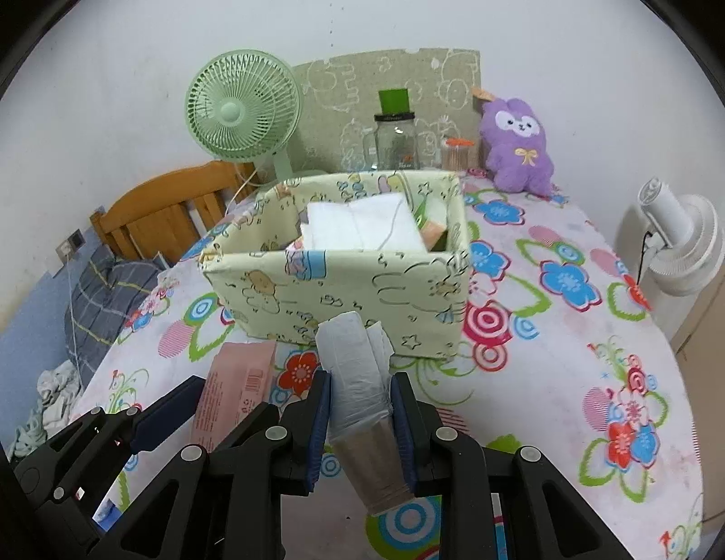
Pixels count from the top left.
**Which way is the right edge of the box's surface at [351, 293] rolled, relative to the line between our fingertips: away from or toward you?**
toward

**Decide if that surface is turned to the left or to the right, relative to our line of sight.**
left

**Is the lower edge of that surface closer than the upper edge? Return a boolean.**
false

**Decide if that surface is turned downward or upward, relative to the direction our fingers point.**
down

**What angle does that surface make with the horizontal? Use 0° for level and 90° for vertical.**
89°

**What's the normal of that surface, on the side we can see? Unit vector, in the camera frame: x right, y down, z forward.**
[-0.21, 0.65, -0.73]

